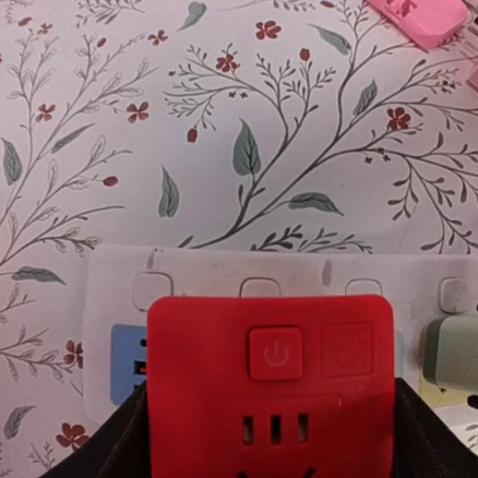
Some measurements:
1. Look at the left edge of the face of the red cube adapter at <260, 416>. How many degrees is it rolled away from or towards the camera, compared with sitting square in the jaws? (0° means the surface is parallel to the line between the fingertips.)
6° towards
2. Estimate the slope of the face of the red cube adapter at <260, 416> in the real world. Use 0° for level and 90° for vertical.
3°
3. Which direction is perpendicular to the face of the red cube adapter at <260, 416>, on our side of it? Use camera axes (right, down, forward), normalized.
x=0.01, y=-0.19, z=-0.98
